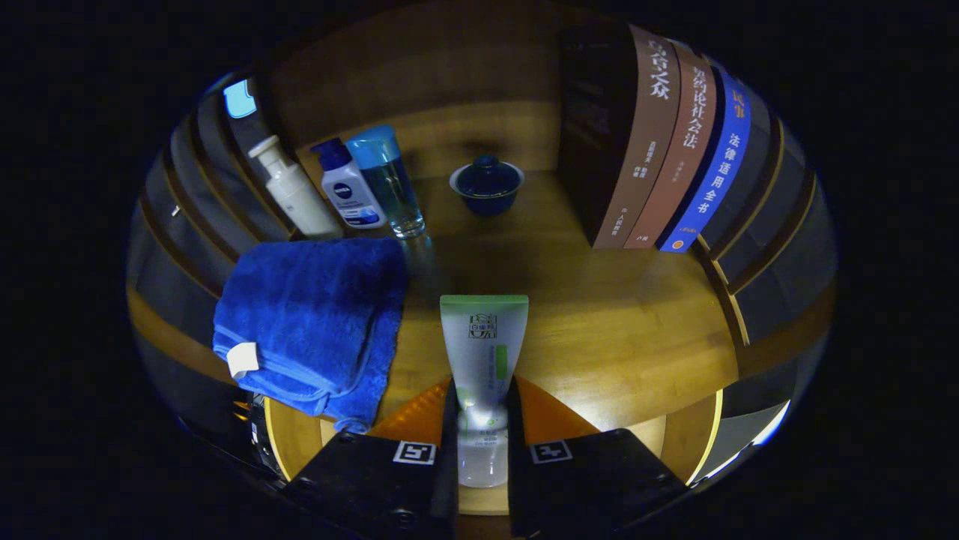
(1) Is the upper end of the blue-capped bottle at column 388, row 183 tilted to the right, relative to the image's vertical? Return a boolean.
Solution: False
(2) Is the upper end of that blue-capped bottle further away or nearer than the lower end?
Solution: Nearer
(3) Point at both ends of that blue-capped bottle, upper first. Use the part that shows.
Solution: column 366, row 130 and column 414, row 236
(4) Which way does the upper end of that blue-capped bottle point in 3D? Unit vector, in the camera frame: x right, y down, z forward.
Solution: x=-0.08, y=-0.52, z=-0.85
